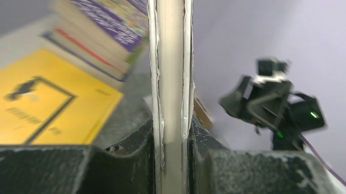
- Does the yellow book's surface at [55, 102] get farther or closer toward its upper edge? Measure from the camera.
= Farther
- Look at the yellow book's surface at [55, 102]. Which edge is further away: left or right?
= The right edge
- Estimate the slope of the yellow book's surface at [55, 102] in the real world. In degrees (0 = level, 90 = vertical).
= 1°
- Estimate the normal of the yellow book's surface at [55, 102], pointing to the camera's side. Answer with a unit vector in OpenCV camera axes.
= x=0.53, y=-0.61, z=-0.59
